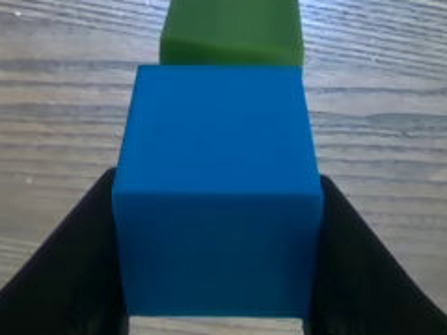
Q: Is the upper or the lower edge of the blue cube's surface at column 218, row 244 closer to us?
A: upper
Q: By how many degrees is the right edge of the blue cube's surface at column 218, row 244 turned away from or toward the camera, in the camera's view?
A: 3° toward
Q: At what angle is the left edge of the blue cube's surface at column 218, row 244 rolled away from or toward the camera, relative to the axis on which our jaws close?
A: 2° toward
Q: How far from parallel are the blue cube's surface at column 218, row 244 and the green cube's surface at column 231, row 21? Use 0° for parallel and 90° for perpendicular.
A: 81°
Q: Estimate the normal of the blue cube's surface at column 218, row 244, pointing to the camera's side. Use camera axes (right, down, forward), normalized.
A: [-0.03, 0.62, -0.78]
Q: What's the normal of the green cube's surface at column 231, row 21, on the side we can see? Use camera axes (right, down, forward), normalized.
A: [0.07, -0.67, -0.73]
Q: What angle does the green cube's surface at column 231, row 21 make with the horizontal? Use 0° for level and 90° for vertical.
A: 84°
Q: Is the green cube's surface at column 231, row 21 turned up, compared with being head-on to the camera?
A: yep
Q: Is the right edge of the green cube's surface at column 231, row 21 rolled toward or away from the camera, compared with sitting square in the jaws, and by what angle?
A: 6° away
